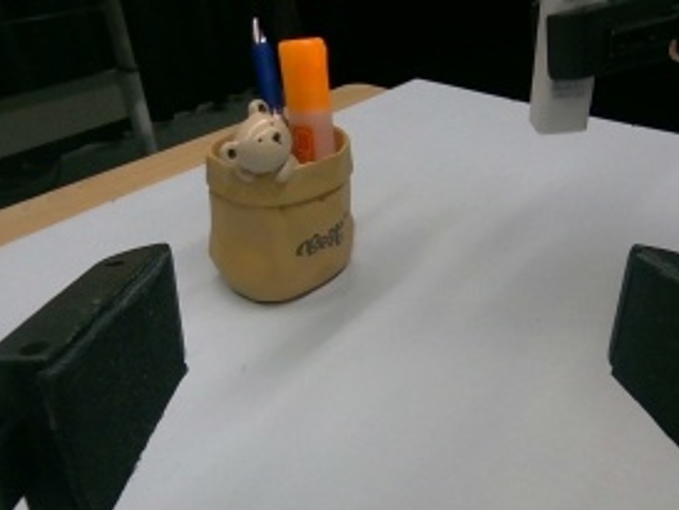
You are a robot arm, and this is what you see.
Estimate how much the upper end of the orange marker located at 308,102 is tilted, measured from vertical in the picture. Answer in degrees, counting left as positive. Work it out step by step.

Ends: upper 299,38; lower 316,161
Result: 8

